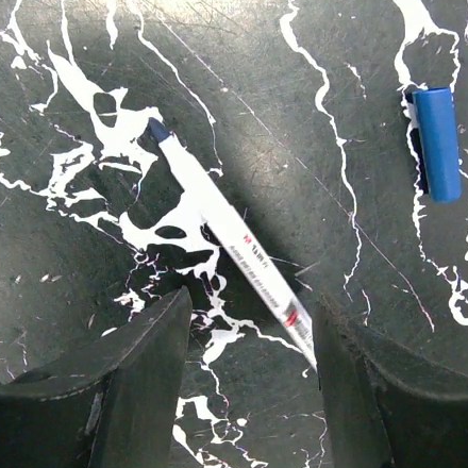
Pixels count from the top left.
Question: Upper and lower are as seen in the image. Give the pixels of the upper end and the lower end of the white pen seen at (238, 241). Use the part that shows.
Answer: (150, 118) and (325, 361)

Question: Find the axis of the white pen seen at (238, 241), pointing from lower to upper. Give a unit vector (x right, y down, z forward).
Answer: x=-0.54, y=-0.75, z=-0.38

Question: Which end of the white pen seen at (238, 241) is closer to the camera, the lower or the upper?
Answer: Upper.

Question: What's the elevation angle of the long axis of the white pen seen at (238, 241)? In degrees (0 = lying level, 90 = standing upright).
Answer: 3 deg.

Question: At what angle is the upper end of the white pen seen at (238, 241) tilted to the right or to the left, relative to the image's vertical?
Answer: Left by 36 deg.

